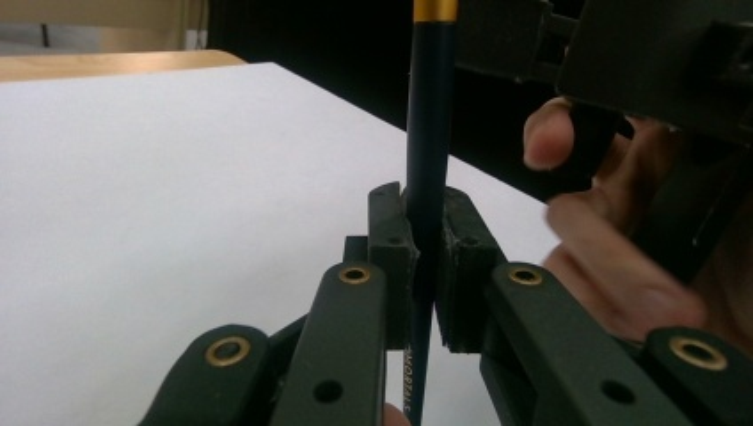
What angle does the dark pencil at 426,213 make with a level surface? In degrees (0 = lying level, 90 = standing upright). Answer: 64°
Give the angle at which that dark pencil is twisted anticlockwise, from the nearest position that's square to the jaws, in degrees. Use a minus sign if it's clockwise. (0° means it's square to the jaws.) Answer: -1
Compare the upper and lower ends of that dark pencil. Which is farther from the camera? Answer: The lower end
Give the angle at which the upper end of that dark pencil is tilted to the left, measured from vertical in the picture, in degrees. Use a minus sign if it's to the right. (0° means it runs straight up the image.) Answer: -3
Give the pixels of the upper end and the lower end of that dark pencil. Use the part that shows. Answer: 436,0 and 415,425
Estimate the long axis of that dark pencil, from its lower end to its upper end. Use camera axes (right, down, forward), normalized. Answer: [0.01, -0.96, -0.27]
